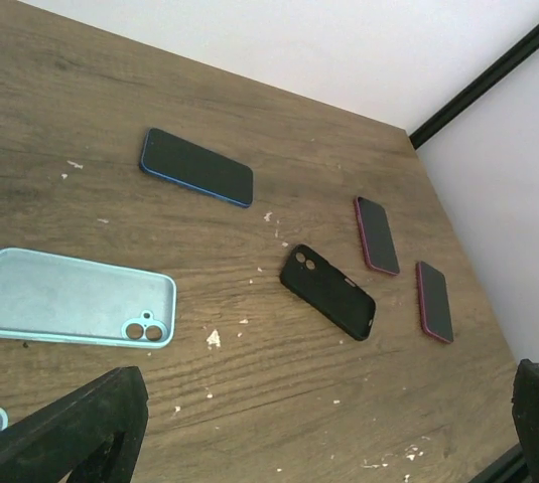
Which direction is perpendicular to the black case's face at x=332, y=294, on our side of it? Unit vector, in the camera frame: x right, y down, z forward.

x=0.50, y=-0.48, z=-0.72

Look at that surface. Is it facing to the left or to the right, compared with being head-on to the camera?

to the right

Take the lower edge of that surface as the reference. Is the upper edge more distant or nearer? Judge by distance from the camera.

more distant

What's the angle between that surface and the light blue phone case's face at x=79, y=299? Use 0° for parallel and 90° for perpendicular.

1 deg

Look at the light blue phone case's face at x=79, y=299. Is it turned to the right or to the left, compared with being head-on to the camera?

to the right

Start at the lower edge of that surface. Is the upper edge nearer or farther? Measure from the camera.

farther

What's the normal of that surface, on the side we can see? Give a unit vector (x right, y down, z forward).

x=0.50, y=-0.46, z=-0.73

